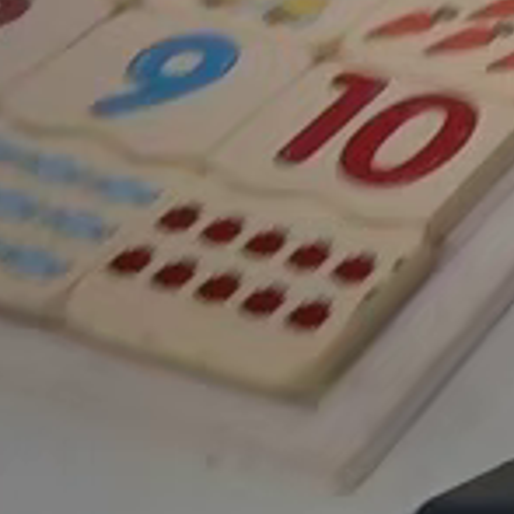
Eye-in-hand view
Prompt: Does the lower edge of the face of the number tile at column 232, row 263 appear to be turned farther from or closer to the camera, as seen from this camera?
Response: closer

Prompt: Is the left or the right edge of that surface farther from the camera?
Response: left

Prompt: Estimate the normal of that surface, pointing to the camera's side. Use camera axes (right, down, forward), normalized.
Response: [-0.35, -0.70, -0.62]

